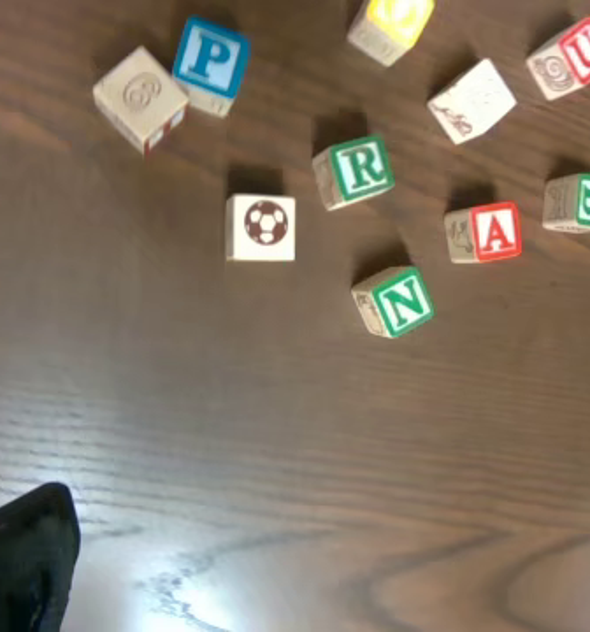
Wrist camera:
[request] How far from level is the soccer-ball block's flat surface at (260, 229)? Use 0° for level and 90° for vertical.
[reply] 0°.
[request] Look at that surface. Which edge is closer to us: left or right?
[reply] Left.
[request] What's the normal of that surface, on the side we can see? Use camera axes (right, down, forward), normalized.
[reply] (0.24, 0.07, -0.97)
